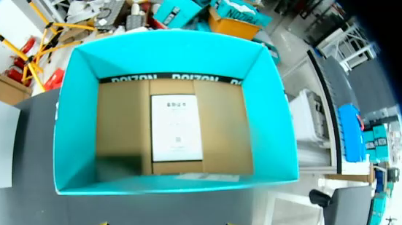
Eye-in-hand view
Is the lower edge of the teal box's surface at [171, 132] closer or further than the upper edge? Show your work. Normal (right, down, forward): (0.21, -0.36, -0.91)
Result: closer
